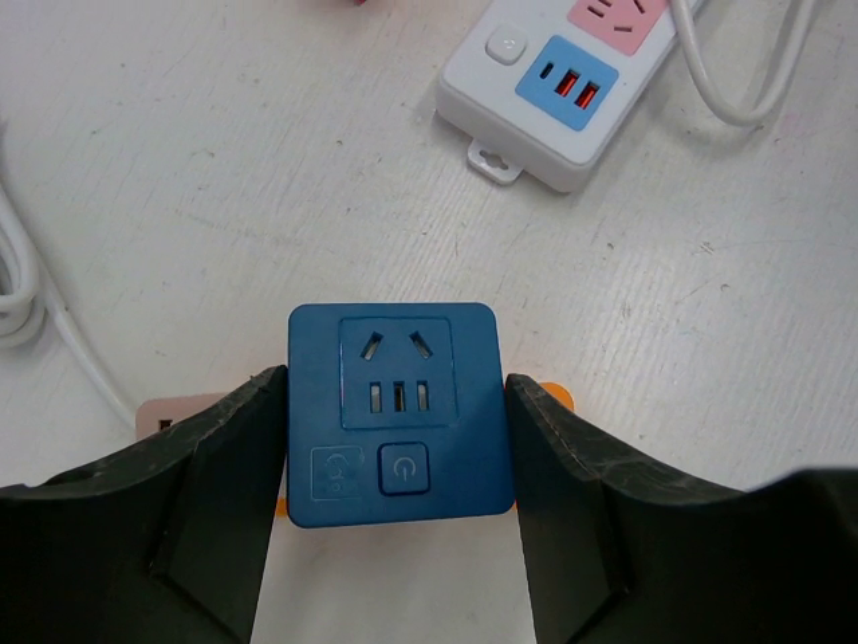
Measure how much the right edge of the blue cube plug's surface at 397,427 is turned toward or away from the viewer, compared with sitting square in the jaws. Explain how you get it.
Normal (right, down, forward): (0.13, -0.36, -0.92)
Line between the fingertips: (1.00, 0.00, 0.01)
Result: 7° away
